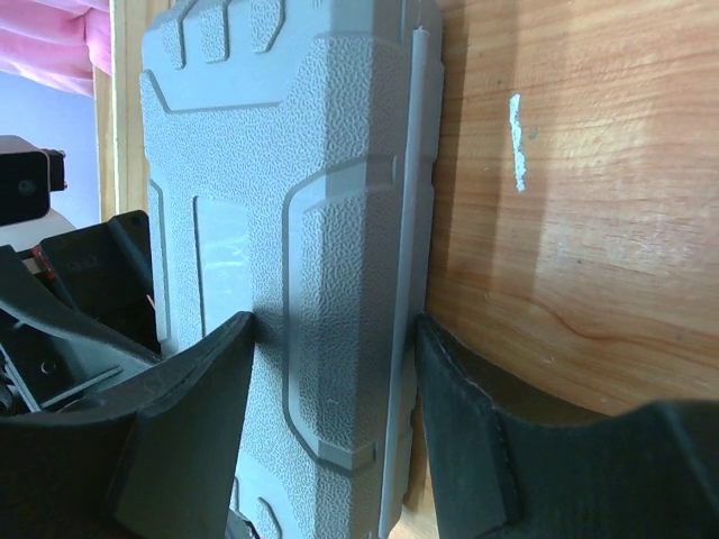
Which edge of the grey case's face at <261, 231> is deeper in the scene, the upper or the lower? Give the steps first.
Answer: Normal (right, down, forward): x=-0.63, y=0.17, z=-0.75
Result: lower
